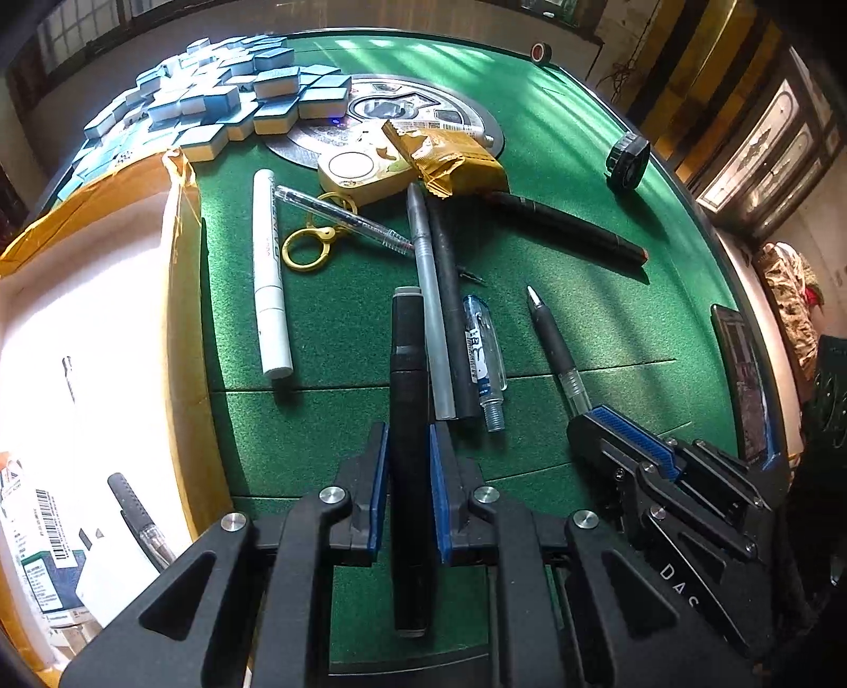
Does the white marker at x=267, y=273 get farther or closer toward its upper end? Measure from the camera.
Farther

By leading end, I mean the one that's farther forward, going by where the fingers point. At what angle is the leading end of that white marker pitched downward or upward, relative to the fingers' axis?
Up by 54 degrees

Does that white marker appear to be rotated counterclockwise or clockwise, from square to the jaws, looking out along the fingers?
CCW

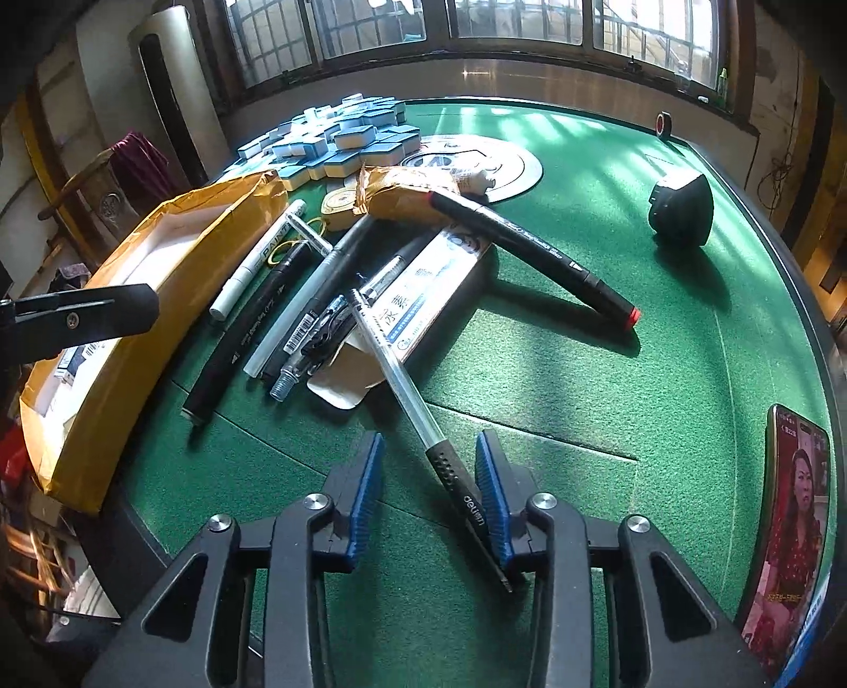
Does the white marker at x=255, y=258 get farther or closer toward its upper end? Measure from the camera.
Farther

